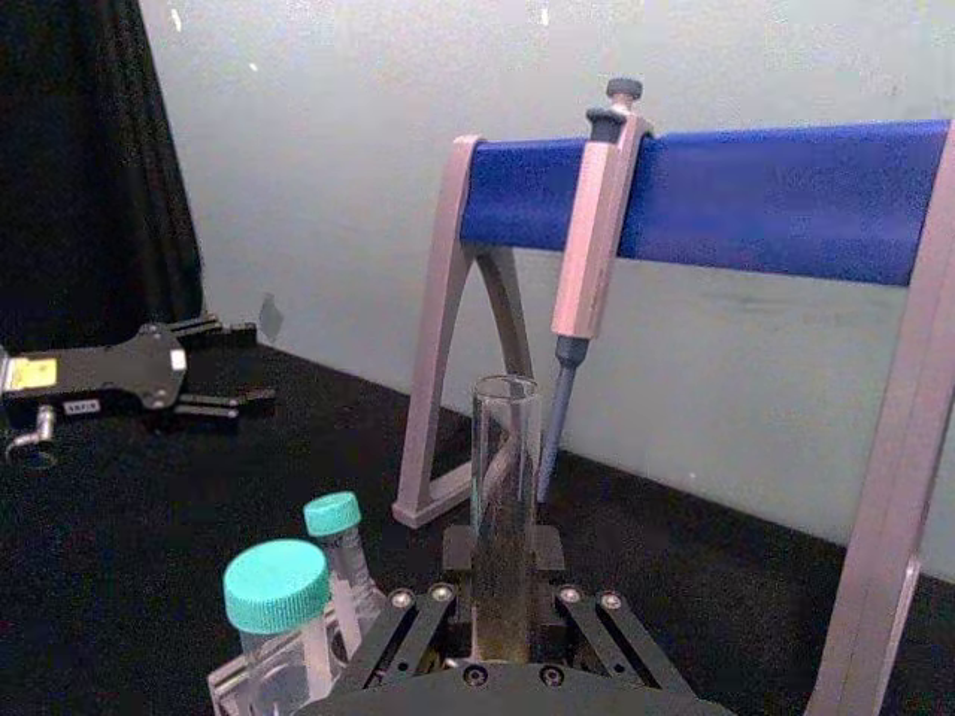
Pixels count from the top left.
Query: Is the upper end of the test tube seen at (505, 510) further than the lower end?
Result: nope
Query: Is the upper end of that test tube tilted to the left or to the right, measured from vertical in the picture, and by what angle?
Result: 2° right
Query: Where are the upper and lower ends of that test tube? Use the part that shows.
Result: (510, 375) and (499, 661)
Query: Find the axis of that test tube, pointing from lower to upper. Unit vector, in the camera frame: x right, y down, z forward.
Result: [0.03, -0.98, -0.18]
